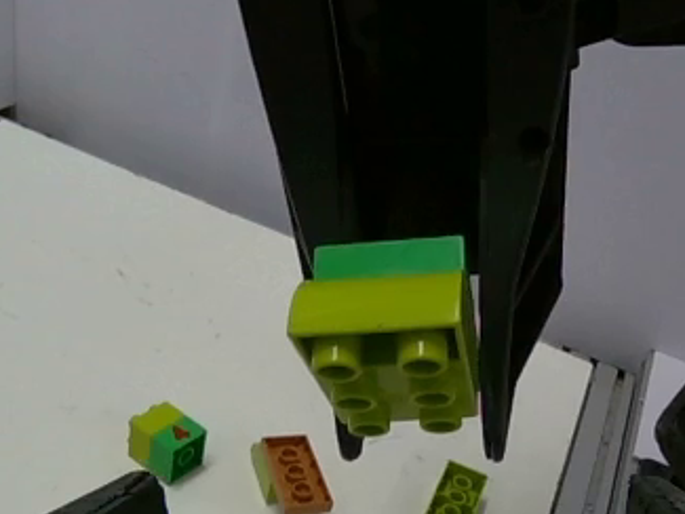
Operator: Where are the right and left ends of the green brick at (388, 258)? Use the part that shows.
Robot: (463, 253) and (313, 263)
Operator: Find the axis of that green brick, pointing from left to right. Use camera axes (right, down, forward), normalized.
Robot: x=0.97, y=-0.07, z=-0.24
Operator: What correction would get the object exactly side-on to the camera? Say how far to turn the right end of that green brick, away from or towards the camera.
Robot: Turn it away from the camera by 11°
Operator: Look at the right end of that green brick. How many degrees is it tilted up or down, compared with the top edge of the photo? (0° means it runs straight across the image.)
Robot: Up by 4°
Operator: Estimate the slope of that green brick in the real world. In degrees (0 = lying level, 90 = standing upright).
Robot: 23°
